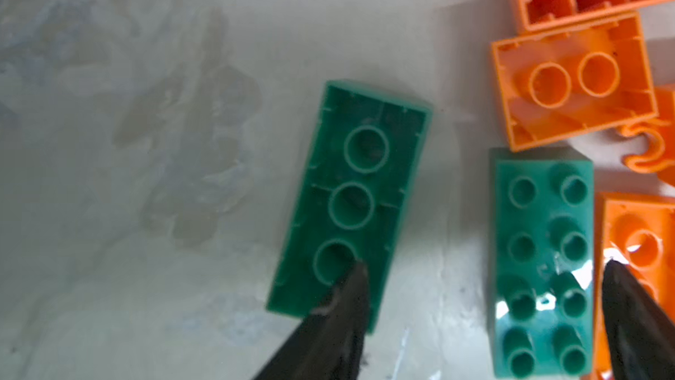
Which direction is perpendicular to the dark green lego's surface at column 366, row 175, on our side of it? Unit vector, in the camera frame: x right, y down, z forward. [-0.26, 0.28, -0.93]
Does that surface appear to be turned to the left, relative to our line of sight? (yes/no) Yes.
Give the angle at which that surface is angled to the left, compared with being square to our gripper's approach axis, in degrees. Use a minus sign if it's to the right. -5
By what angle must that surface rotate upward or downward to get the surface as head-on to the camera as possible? Turn it 15° up.
